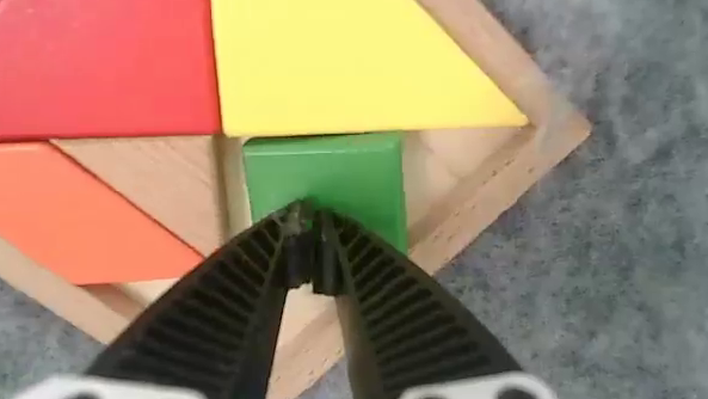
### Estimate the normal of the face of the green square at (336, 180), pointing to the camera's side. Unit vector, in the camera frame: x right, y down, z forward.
x=0.02, y=0.44, z=-0.90

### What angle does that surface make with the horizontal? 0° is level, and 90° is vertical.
7°

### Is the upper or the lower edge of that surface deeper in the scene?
The lower edge

